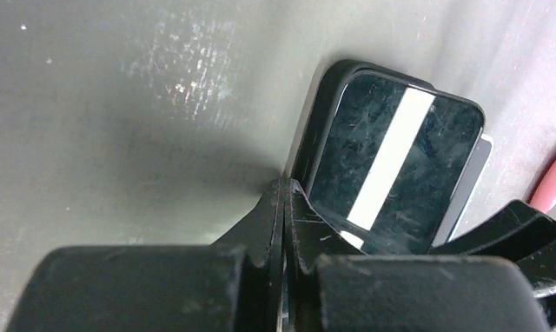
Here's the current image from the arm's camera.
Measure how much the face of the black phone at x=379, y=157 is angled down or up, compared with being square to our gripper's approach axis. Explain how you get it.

Normal (right, down, forward): [0.40, 0.39, -0.83]
Fingers: [0.02, -0.80, 0.60]
Result: 28° up

